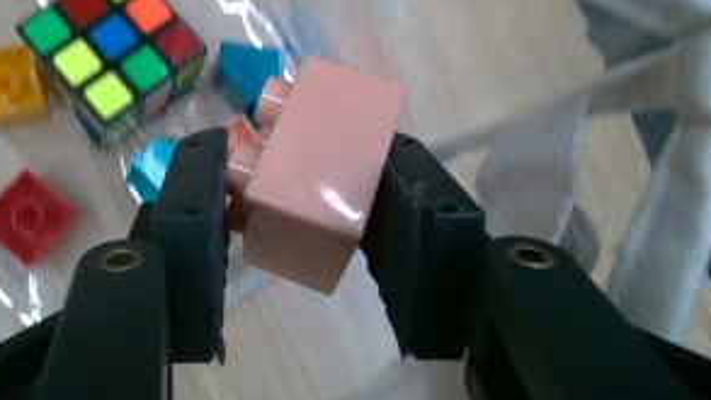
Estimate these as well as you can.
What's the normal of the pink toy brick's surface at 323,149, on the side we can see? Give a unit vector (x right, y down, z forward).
x=0.17, y=-0.44, z=-0.88
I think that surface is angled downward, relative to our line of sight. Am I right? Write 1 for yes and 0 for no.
0
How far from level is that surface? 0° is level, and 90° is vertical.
24°.
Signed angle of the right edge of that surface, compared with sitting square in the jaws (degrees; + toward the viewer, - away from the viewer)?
0
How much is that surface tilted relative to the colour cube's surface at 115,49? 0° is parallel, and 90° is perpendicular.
23°.
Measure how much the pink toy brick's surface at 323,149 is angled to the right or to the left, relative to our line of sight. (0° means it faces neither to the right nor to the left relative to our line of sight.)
8° right.
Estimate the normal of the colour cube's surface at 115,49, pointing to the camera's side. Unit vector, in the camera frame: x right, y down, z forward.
x=0.37, y=-0.10, z=-0.92
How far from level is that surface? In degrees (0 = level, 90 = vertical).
1°.
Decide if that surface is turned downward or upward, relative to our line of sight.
Up.
